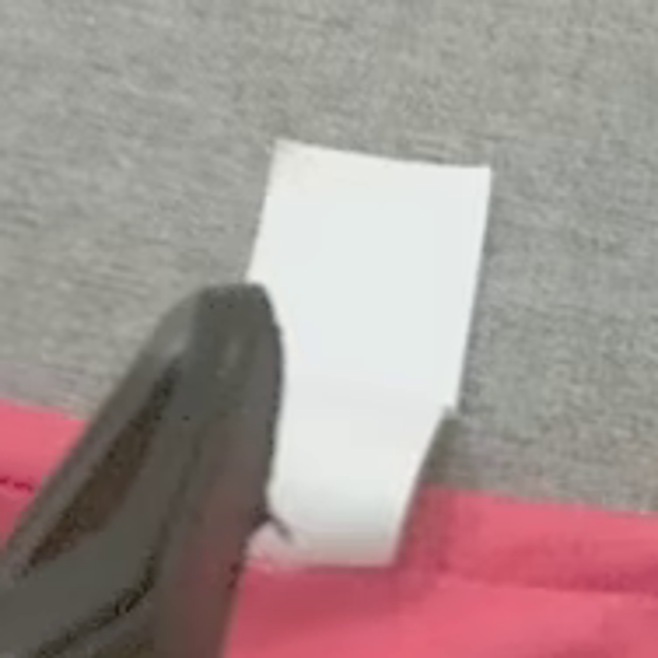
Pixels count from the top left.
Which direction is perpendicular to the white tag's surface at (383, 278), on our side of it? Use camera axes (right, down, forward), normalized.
(-0.07, -0.59, -0.80)
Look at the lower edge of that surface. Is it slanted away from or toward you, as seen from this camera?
toward
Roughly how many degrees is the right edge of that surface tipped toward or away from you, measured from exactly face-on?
toward by 4 deg
